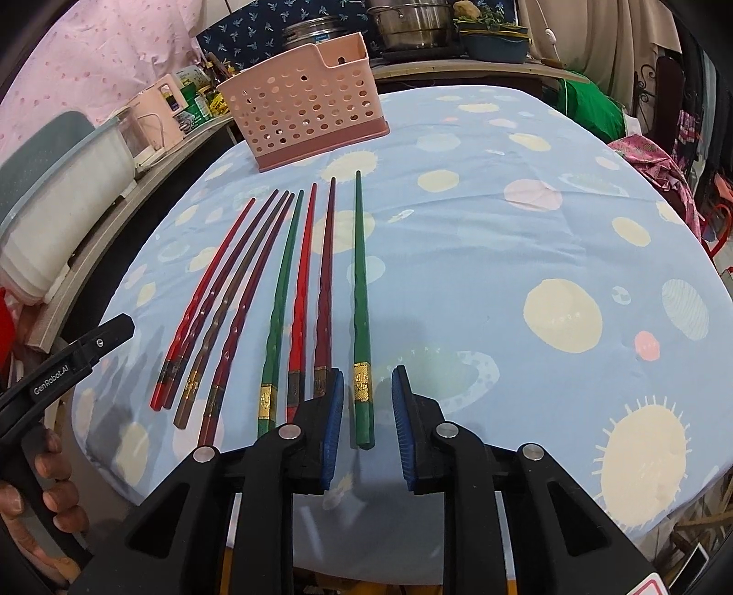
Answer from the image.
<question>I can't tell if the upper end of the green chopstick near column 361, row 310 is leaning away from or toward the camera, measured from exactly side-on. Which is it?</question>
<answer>Away.</answer>
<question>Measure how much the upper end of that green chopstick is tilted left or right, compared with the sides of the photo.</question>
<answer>1 degree left.</answer>
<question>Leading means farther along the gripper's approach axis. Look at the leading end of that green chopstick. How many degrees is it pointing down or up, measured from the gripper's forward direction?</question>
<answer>37 degrees up.</answer>
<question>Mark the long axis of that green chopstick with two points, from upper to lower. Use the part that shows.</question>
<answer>column 358, row 170 and column 365, row 449</answer>
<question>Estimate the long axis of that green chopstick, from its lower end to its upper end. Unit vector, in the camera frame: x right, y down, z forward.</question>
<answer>[-0.03, -0.77, 0.64]</answer>
